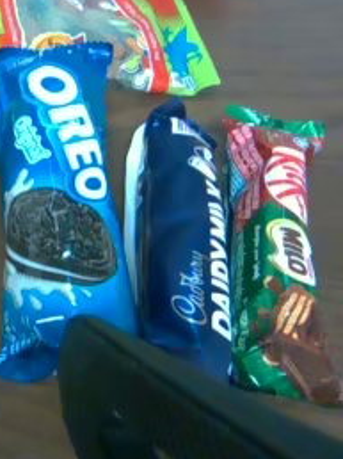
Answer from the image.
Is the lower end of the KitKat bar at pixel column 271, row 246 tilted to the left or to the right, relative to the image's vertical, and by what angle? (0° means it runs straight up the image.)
right by 3°

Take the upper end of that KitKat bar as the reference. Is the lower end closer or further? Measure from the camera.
closer

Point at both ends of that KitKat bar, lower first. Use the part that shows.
column 278, row 395 and column 265, row 105

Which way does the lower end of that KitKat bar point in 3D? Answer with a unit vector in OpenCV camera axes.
x=-0.08, y=0.79, z=-0.61

